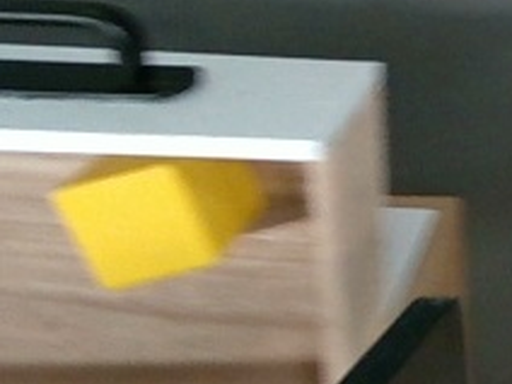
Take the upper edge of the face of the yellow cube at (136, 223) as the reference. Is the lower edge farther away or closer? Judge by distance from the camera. Farther away
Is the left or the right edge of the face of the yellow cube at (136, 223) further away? Left
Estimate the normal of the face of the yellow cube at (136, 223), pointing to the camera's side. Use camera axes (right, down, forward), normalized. (-0.33, 0.54, -0.77)
